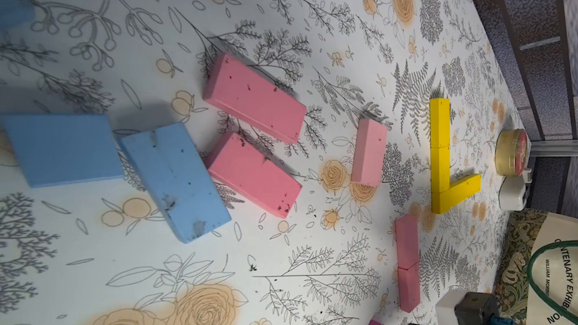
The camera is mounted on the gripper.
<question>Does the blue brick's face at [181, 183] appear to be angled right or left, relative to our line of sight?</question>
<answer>Right.</answer>
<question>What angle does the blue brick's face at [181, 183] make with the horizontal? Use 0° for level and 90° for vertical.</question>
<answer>1 deg.</answer>
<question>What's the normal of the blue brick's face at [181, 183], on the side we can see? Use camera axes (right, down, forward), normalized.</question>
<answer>x=0.50, y=0.00, z=-0.86</answer>
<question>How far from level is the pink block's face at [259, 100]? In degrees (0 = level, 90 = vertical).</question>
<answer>1 deg.</answer>
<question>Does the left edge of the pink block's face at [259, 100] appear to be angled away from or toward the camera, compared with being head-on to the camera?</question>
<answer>Toward.</answer>
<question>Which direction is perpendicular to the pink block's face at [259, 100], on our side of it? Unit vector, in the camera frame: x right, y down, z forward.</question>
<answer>x=0.50, y=0.02, z=-0.87</answer>
